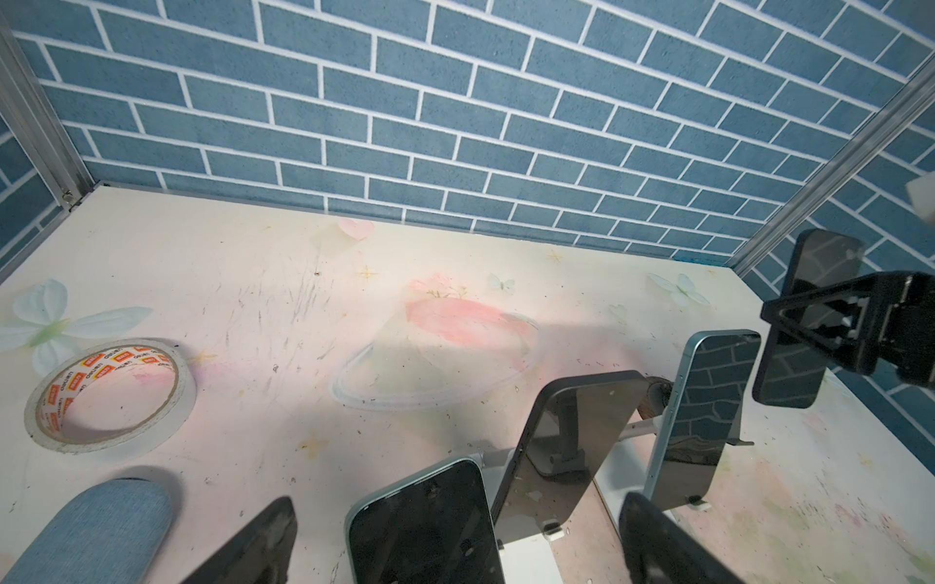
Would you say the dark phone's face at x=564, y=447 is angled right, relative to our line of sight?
Yes.
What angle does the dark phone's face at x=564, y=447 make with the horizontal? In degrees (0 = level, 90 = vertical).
74°.
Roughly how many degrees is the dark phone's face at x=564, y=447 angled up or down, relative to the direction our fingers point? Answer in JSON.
{"direction": "down", "degrees": 8}
